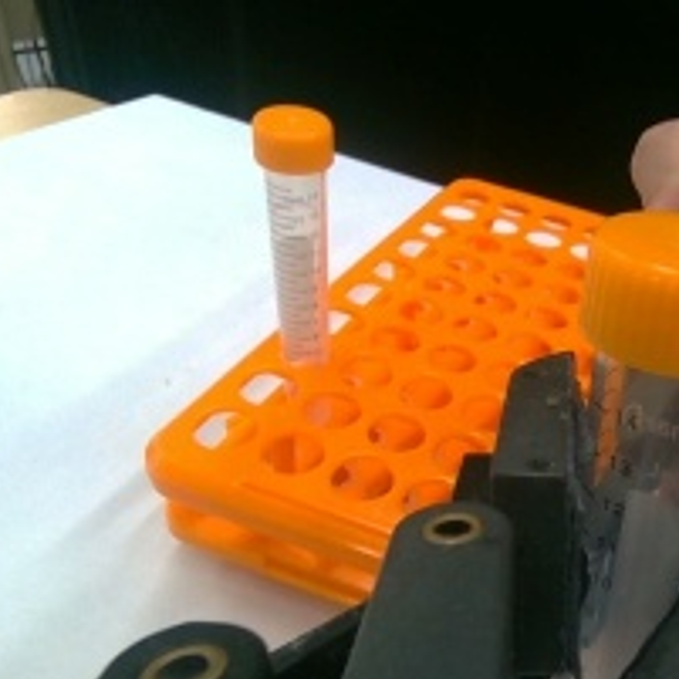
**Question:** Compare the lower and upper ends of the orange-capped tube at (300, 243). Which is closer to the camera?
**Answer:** upper

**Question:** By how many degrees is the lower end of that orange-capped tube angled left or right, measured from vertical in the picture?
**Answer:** right by 3 deg

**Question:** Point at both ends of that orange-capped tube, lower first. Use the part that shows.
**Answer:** (306, 369) and (293, 107)

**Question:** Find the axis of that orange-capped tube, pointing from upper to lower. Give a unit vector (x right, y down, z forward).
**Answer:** (0.00, 0.78, 0.63)

